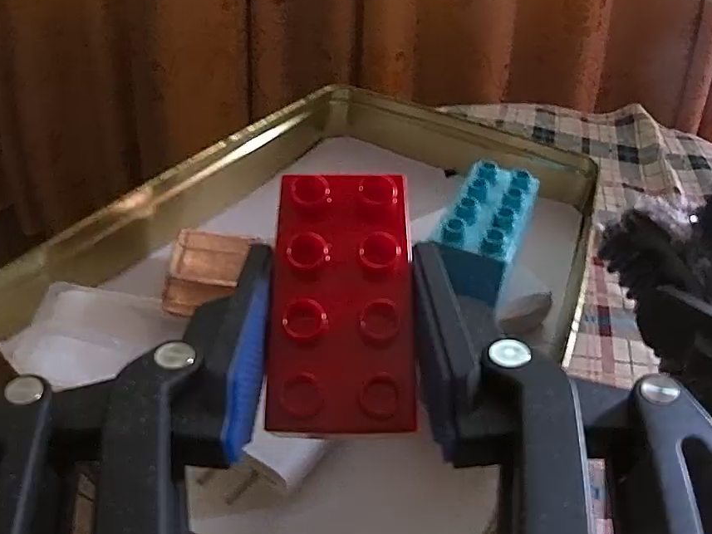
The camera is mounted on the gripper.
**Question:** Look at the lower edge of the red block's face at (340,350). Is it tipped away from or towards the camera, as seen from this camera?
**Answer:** towards the camera

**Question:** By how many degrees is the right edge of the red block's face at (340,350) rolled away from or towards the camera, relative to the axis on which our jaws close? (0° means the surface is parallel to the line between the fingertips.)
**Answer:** 1 deg towards the camera

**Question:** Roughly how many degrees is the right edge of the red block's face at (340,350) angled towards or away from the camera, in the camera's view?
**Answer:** 0 deg

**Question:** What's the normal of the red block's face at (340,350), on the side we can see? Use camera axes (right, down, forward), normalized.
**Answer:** [0.02, -0.33, -0.94]

